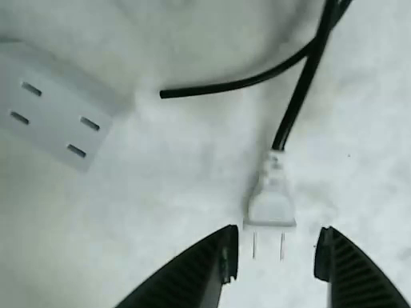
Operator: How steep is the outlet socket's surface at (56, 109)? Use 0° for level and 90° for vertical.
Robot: 0 degrees
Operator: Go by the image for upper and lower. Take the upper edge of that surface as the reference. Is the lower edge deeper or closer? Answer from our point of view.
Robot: Deeper
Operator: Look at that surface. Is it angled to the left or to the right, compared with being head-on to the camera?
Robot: Left
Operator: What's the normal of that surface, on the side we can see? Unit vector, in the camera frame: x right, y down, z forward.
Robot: [-0.08, 0.31, -0.95]
